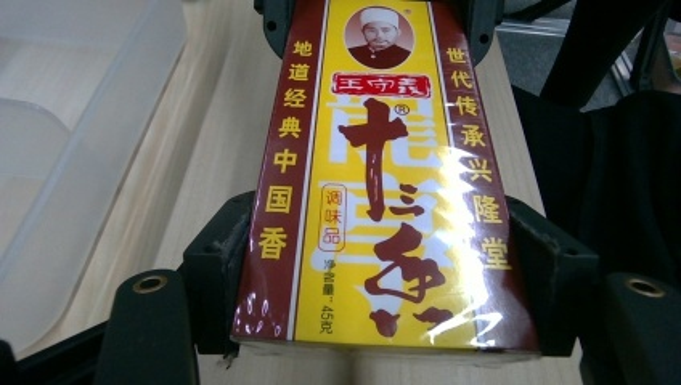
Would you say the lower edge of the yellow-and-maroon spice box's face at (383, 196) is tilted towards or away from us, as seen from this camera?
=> towards
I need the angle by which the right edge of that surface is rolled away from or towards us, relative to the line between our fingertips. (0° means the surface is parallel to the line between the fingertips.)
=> 1° away
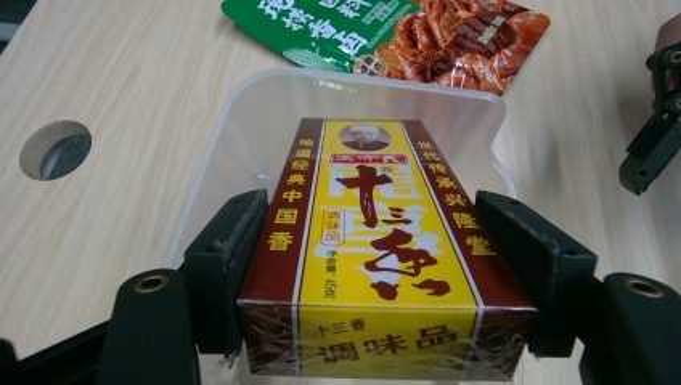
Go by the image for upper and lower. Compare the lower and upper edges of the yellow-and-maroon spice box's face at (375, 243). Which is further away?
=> upper
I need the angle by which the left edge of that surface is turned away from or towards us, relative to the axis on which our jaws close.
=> 1° towards
